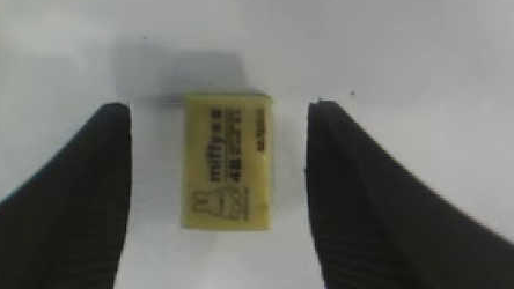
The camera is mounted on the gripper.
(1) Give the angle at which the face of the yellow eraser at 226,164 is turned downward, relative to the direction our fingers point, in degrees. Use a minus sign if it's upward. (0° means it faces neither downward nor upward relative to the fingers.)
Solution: -25
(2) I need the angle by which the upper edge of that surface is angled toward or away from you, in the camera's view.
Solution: toward by 13°
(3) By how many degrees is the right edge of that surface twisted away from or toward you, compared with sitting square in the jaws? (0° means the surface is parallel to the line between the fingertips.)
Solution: toward by 2°
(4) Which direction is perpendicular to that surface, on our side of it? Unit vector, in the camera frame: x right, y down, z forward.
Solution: (0.04, 0.19, -0.98)
